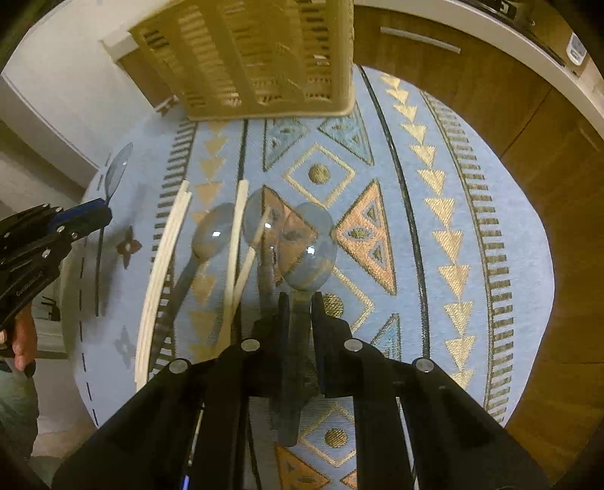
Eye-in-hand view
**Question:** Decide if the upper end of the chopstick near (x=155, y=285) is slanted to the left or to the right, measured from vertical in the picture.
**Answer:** right

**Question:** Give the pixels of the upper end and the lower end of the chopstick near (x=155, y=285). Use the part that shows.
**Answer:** (x=190, y=182) and (x=139, y=391)

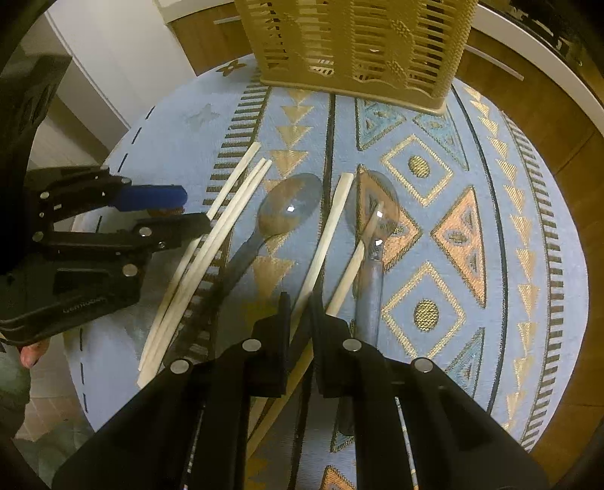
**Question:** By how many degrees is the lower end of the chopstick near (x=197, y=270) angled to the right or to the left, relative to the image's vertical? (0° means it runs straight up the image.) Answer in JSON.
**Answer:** {"direction": "left", "degrees": 29}

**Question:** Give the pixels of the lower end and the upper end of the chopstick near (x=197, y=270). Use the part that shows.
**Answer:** (x=143, y=388) and (x=268, y=159)

